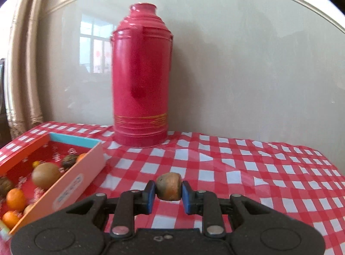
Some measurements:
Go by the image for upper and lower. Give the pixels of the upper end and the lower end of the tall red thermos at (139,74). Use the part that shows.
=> (143,2) and (140,148)
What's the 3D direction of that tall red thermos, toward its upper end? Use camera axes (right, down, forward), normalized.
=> (0.07, -0.92, -0.39)
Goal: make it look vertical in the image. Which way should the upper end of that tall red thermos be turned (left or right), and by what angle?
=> turn it left by 1°
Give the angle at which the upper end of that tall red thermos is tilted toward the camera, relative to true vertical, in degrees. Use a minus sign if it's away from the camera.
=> 1
